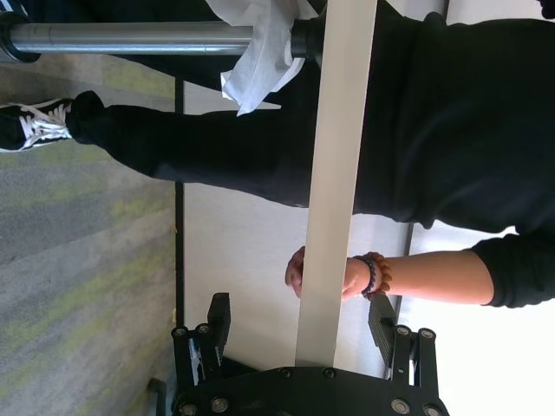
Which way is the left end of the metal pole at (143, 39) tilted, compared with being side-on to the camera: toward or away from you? away
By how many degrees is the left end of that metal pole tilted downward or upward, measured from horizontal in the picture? 1 degree up
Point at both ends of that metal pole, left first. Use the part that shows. (10, 37) and (252, 40)
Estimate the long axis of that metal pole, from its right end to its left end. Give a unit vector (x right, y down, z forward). x=-0.96, y=-0.13, z=0.25
